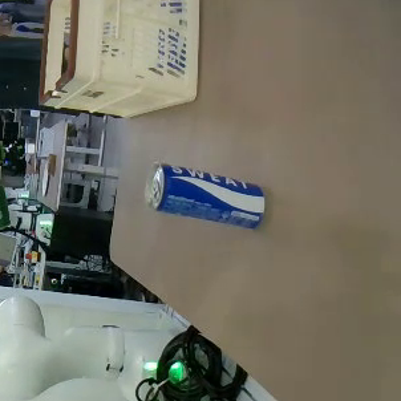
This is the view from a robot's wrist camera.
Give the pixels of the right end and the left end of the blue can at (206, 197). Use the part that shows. (264, 211) and (147, 184)
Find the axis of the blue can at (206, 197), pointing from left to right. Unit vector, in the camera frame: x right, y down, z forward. [0.91, 0.19, 0.37]
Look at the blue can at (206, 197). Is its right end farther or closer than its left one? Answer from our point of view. Farther.
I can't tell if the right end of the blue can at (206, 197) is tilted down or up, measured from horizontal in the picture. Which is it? Down.
